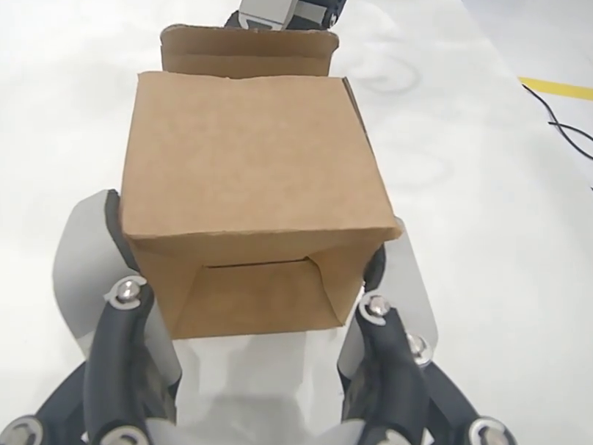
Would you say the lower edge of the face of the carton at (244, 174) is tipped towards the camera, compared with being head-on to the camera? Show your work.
Normal (right, down, forward): [0.11, -0.60, -0.79]
Result: yes
